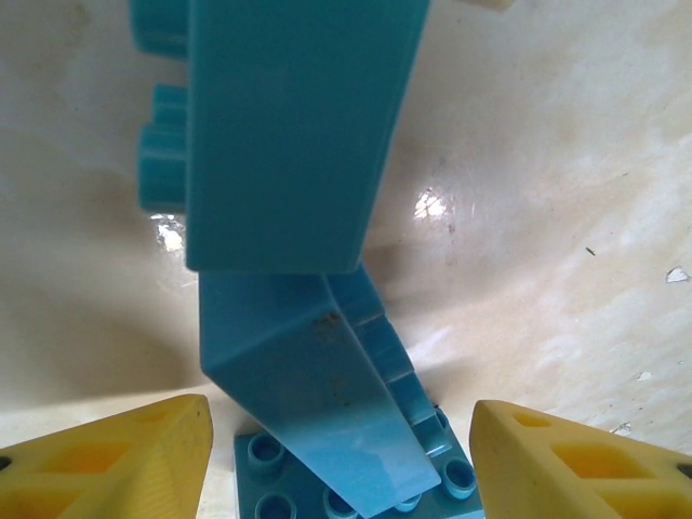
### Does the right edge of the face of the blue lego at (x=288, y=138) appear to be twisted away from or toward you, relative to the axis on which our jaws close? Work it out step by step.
Normal (right, down, forward): (0.22, 0.58, -0.78)
Line between the fingertips: (1.00, 0.01, 0.01)
Result: Away.

